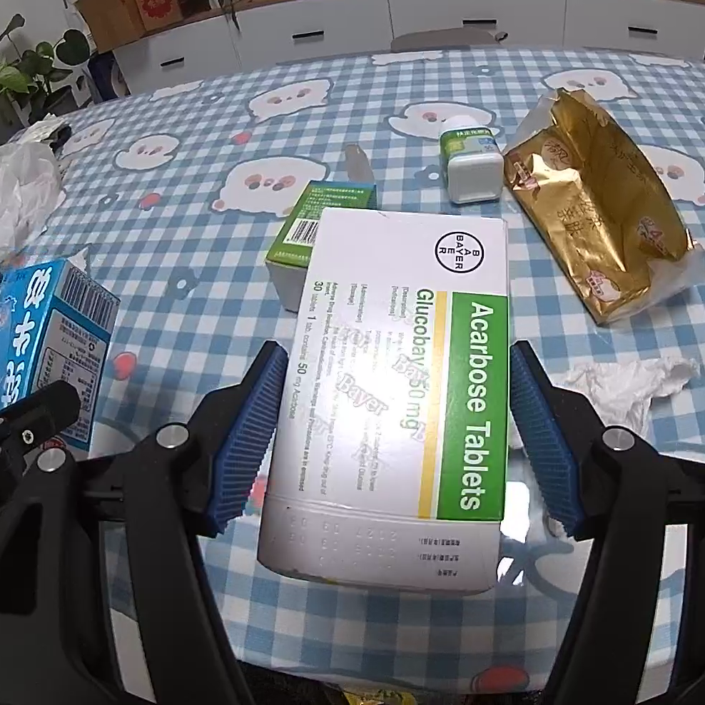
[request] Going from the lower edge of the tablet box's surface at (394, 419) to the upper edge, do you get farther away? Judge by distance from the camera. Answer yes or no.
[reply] yes
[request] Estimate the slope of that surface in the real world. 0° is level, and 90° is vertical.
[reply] 10°
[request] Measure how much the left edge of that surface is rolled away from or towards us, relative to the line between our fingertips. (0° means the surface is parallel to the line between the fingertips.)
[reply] 3° away
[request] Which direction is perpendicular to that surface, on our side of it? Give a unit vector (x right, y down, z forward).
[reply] (-0.14, -0.32, -0.93)
